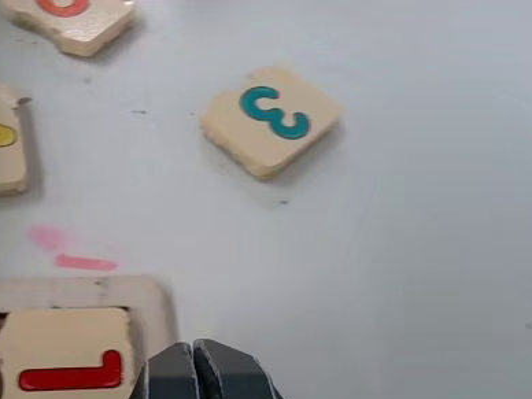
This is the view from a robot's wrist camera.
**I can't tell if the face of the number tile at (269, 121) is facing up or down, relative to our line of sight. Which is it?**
Up.

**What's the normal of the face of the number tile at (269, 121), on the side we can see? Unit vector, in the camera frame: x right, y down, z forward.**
x=0.24, y=-0.64, z=-0.73

